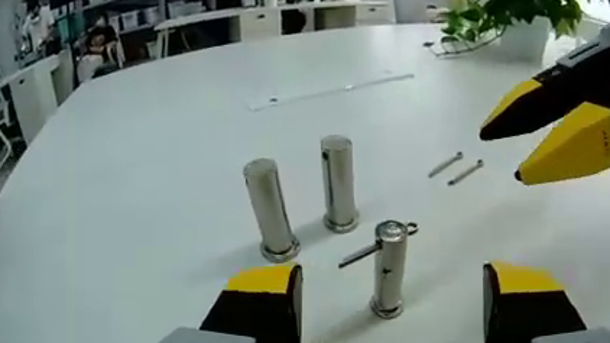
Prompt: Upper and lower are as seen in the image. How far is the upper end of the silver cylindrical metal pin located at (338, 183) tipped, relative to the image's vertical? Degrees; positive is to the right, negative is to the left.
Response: -4

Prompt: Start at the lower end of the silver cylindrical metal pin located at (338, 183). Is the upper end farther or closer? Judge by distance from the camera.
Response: closer

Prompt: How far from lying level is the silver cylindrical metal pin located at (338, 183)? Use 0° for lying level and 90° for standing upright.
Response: 89°

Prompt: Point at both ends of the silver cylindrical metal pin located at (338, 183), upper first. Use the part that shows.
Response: (334, 135) and (342, 232)

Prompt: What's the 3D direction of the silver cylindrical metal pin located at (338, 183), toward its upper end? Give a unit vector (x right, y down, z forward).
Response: [-0.11, -0.82, -0.56]

